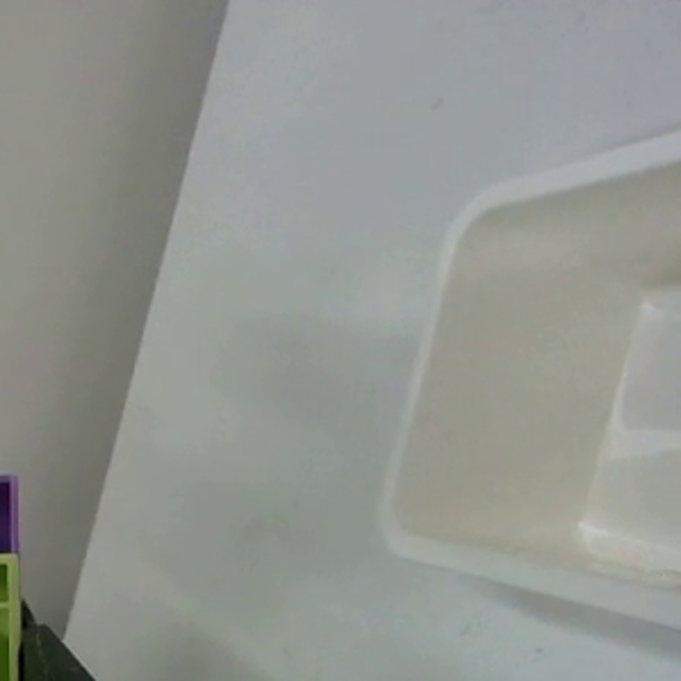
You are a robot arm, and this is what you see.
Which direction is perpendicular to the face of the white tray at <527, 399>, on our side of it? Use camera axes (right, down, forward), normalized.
x=0.48, y=-0.03, z=-0.88

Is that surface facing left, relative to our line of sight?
nope

